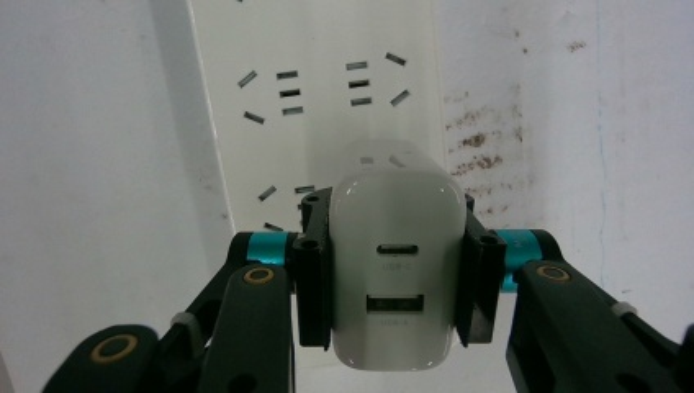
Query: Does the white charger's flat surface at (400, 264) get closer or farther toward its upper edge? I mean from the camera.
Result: Closer.
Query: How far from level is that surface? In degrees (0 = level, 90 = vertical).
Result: 5 degrees.
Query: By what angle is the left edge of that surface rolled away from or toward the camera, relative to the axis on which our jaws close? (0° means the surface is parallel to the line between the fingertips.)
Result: Toward the camera by 1 degree.
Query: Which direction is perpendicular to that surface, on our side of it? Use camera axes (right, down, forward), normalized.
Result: (0.02, 0.26, -0.97)
